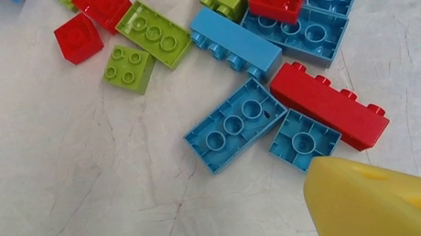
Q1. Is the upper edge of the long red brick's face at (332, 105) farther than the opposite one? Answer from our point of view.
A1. yep

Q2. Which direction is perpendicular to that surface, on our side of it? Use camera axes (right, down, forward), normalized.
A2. (-0.17, -0.13, -0.98)

